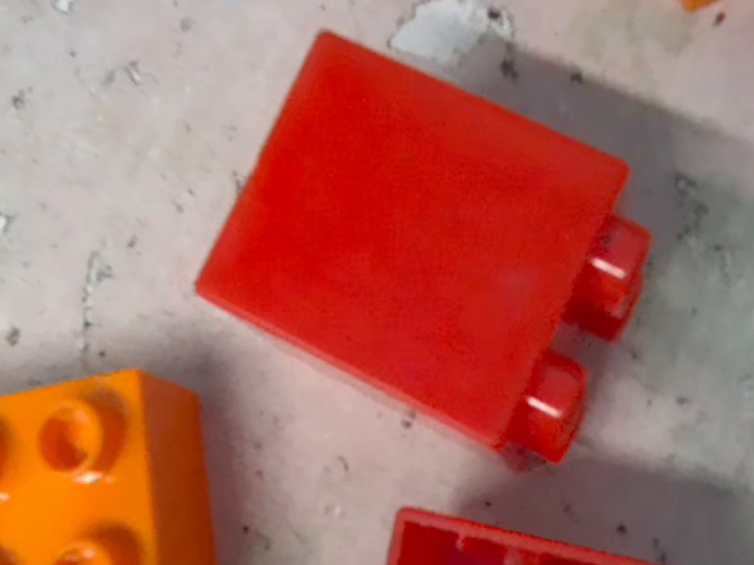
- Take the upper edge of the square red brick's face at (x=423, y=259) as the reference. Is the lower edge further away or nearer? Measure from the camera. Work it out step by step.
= Normal (right, down, forward): (-0.20, -0.24, -0.95)
Result: nearer
